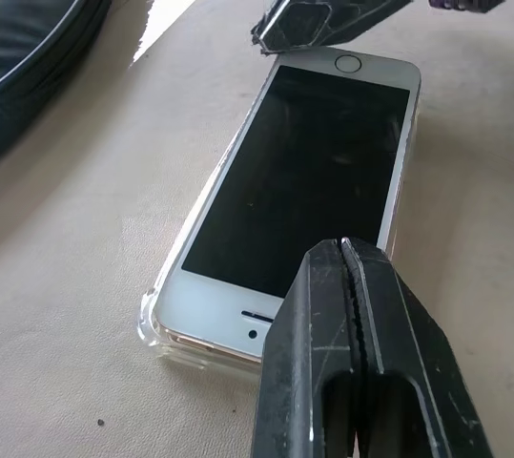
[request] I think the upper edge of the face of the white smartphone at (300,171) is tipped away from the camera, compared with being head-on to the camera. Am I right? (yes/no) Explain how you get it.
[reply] Normal (right, down, forward): (-0.10, -0.45, -0.88)
Result: Yes.
